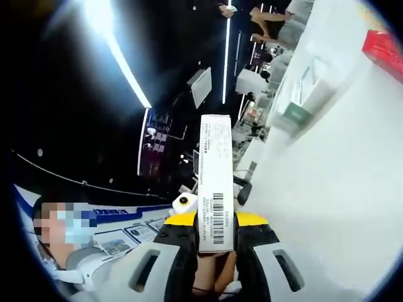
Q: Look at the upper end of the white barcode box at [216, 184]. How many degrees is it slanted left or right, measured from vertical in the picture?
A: 0 deg.
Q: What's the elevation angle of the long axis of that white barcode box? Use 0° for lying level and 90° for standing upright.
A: 27 deg.
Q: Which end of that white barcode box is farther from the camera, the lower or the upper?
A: Upper.
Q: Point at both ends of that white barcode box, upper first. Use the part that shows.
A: [216, 114] and [216, 253]
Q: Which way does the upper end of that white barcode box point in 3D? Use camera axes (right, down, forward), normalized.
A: x=0.04, y=-0.92, z=0.40
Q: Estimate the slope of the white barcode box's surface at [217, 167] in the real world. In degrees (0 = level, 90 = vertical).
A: 90 deg.
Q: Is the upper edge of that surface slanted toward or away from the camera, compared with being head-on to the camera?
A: Away.
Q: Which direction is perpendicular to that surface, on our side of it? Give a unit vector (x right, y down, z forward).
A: x=-0.10, y=-0.38, z=-0.92
